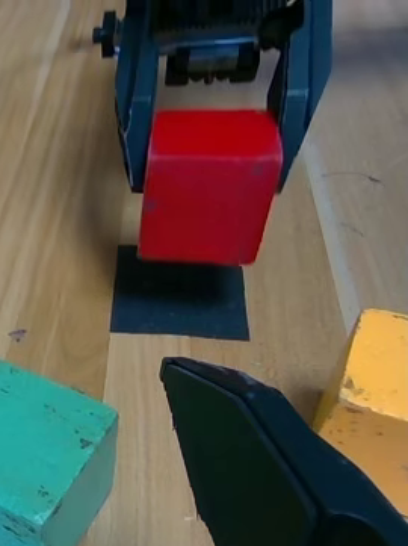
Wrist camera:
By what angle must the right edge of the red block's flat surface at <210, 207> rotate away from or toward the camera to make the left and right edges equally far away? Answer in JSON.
{"turn": "toward", "degrees": 2}
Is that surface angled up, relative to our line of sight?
No.
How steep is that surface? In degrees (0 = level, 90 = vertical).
80°.
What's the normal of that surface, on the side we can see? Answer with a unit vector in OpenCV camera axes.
[0.02, 0.50, -0.86]
